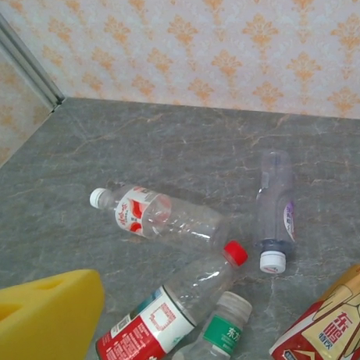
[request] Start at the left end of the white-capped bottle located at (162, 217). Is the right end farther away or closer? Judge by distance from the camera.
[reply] Closer.
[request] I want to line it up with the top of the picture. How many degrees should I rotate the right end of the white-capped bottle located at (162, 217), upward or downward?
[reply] Turn it up by 19 degrees.
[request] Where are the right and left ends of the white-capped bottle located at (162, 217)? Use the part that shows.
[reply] (226, 240) and (91, 193)
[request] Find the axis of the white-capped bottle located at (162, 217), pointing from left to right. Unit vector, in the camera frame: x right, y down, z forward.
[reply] [0.83, 0.25, -0.50]
